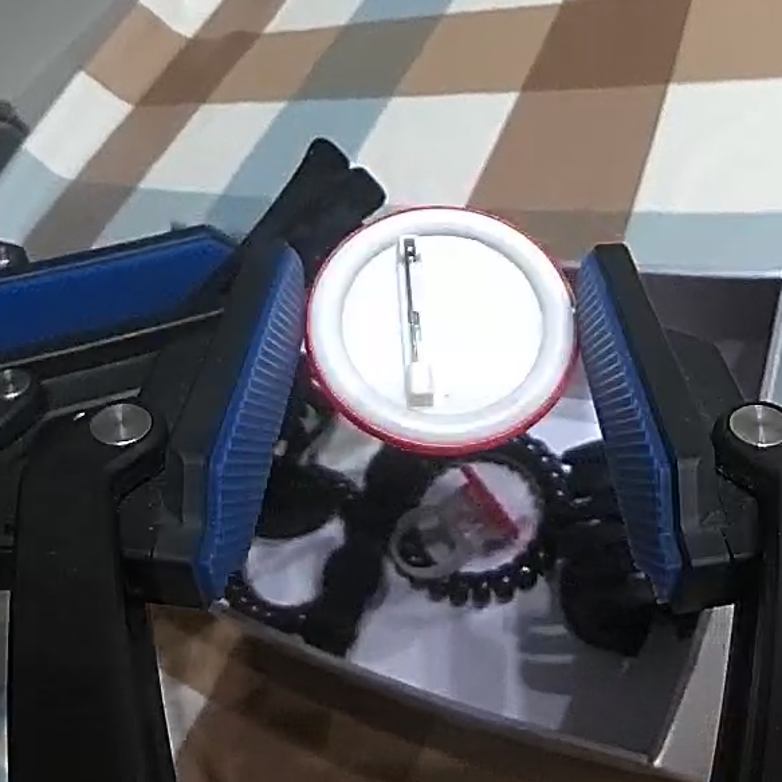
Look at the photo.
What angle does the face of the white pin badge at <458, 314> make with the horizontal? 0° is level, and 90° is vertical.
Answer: 26 degrees
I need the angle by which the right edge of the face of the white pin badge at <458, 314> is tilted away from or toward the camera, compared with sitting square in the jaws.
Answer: 0 degrees
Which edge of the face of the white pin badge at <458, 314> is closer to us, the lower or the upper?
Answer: Lower
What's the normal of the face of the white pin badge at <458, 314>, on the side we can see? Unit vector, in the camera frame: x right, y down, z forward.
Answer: [-0.05, -0.32, -0.95]
